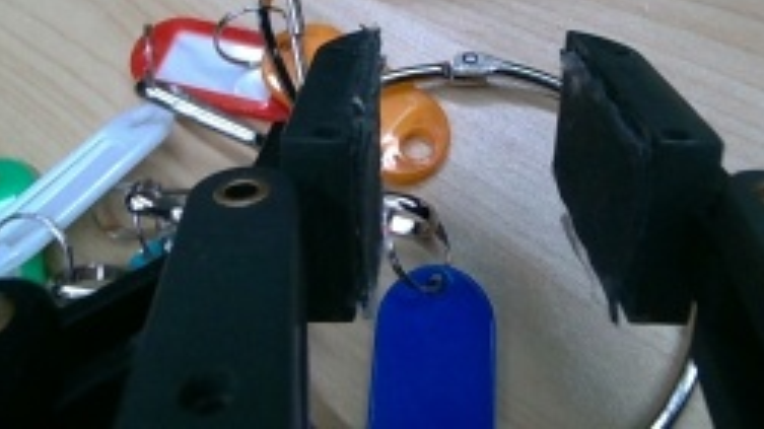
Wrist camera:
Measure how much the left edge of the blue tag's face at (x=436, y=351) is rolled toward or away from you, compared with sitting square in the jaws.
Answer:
1 degree away from me
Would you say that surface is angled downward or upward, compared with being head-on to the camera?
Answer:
upward
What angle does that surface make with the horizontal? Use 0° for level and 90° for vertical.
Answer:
3 degrees
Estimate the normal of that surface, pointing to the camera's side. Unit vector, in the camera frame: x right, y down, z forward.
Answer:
x=-0.06, y=-0.34, z=-0.94
